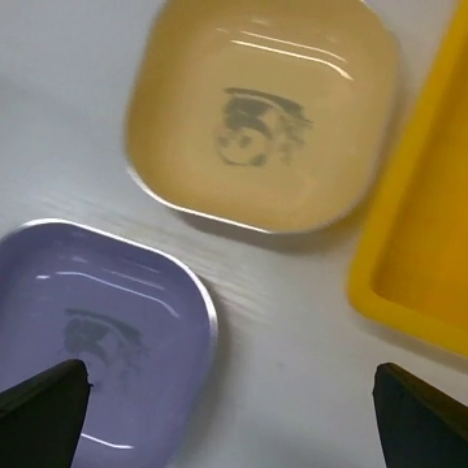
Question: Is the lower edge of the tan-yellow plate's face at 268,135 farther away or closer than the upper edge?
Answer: Closer

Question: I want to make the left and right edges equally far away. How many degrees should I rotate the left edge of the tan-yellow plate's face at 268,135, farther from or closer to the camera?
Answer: Turn it 2° closer to the camera

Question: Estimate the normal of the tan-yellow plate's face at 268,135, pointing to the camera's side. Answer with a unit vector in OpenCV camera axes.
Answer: (-0.10, -0.22, -0.97)

